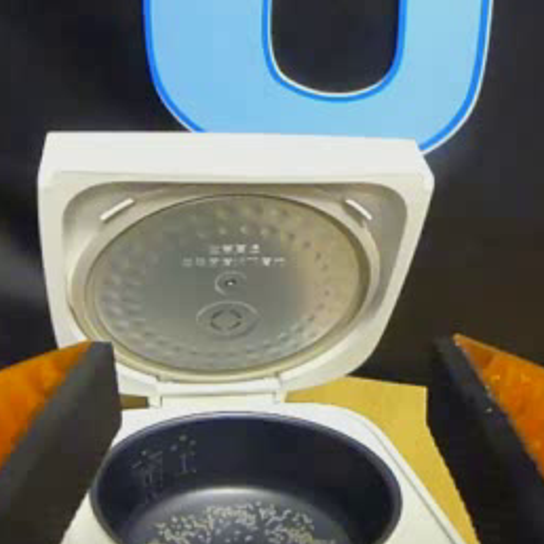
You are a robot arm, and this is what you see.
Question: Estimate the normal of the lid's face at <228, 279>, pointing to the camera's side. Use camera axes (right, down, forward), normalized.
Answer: [0.19, 0.68, -0.70]

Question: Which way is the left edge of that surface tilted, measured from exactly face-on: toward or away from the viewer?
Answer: Toward the viewer.

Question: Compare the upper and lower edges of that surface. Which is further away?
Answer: The lower edge.

